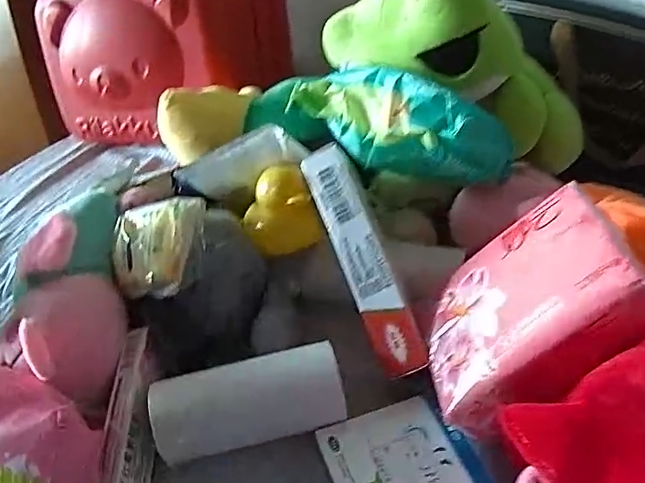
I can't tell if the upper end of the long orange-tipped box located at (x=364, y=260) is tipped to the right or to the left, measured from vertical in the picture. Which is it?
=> left
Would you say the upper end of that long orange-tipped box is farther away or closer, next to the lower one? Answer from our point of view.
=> farther away
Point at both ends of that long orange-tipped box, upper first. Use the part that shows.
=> (x=317, y=148) and (x=410, y=374)
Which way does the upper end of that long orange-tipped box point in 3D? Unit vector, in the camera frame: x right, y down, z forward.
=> x=-0.35, y=-0.88, z=0.32
